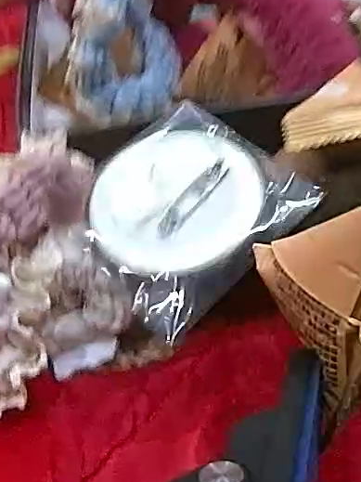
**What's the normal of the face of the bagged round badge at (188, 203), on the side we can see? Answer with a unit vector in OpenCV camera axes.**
[-0.12, -0.54, -0.83]

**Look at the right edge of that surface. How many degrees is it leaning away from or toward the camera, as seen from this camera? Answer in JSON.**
{"direction": "toward", "degrees": 7}

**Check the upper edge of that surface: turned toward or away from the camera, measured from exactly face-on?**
away

